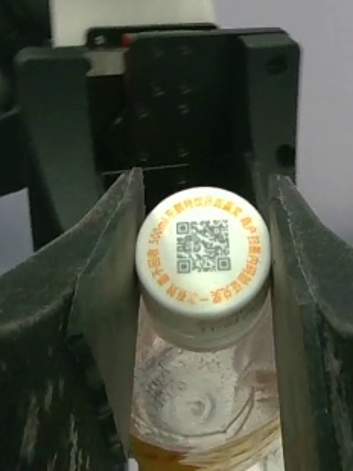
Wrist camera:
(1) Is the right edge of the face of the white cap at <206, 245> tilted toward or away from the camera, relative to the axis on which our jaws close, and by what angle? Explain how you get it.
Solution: Normal (right, down, forward): (-0.07, -0.44, -0.90)
Line between the fingertips: (0.99, 0.00, -0.11)
Result: 2° away.
